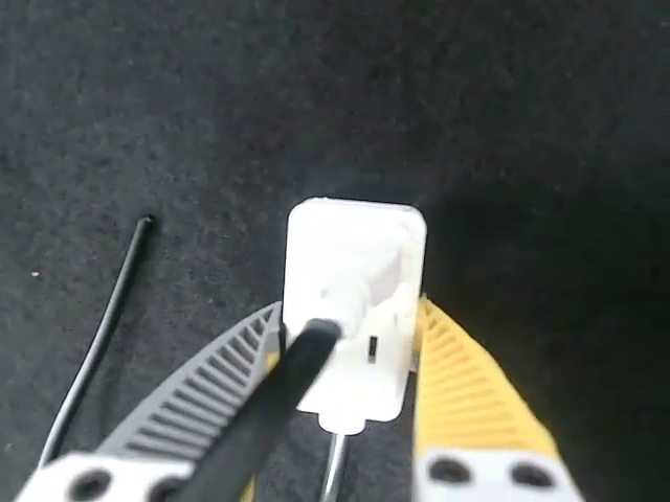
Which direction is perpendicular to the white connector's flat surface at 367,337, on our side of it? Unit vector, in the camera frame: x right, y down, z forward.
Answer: x=-0.07, y=0.20, z=-0.98
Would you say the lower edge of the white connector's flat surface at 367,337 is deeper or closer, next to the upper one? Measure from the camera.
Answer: Deeper.
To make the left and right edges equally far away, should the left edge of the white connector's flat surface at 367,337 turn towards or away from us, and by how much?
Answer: 0 deg.
